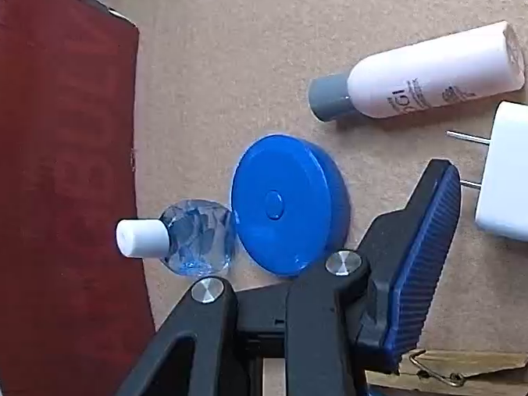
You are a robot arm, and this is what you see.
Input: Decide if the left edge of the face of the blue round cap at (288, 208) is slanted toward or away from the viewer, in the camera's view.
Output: Away
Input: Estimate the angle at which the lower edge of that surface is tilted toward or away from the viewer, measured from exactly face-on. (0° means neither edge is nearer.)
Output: 2 deg away
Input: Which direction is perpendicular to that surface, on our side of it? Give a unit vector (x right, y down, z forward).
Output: (-0.67, 0.01, -0.75)
